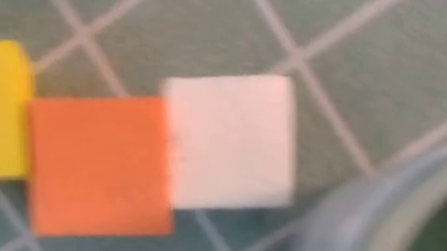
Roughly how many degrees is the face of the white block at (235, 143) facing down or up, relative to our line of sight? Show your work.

Normal (right, down, forward): (0.20, -0.10, -0.97)
Result: 4° up

